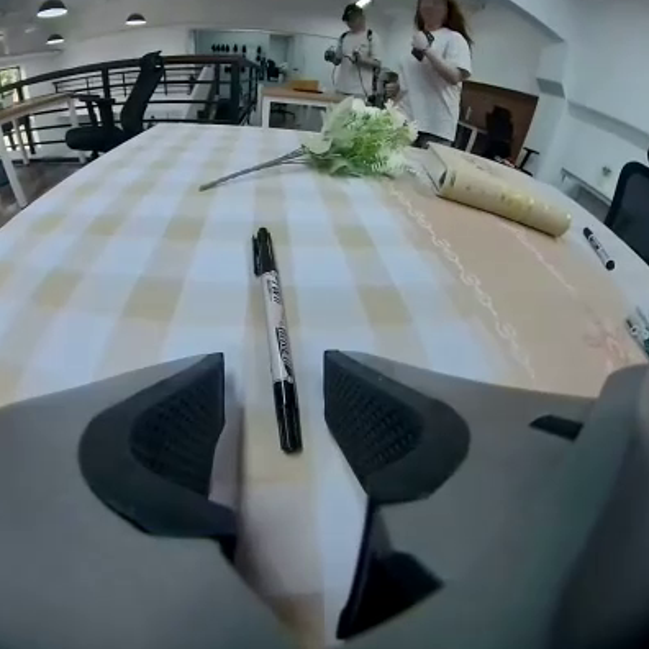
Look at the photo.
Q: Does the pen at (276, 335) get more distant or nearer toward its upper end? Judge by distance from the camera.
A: more distant
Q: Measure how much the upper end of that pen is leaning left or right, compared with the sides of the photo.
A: left by 9 deg
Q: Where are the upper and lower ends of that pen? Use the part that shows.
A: (260, 228) and (295, 452)
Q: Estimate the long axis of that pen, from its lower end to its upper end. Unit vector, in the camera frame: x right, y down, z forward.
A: x=-0.26, y=-0.84, z=0.48
